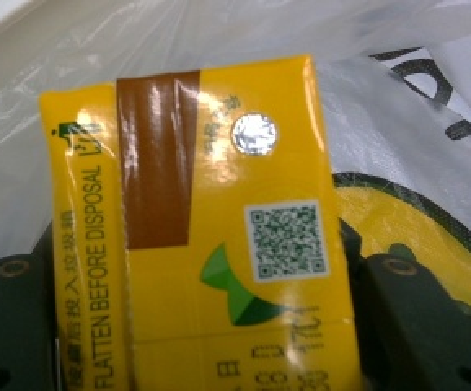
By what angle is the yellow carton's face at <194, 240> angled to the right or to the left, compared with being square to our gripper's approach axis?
left by 5 degrees

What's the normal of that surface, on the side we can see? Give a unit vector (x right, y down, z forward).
[0.13, -0.08, -0.99]

